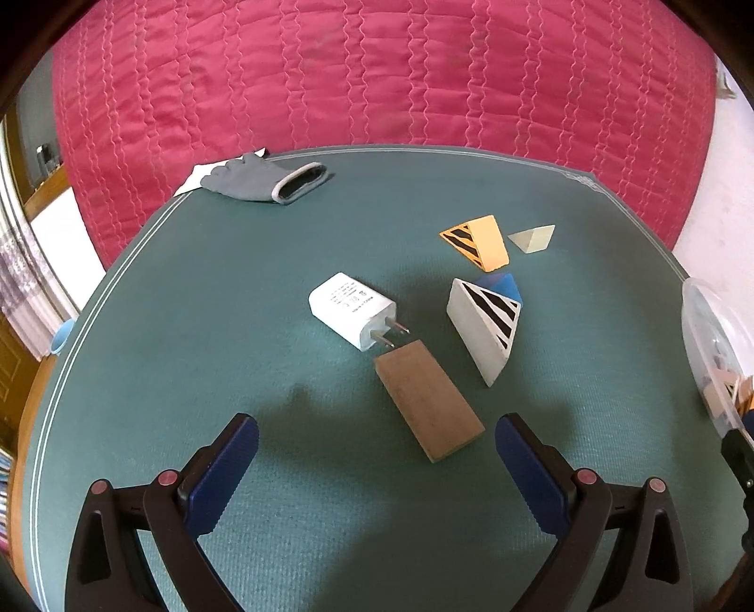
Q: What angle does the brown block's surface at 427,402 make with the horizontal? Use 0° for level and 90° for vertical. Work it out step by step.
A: Normal (right, down, forward): x=-0.02, y=-0.67, z=-0.74
Up: x=-0.02, y=-0.68, z=-0.73
Result: 1 degree
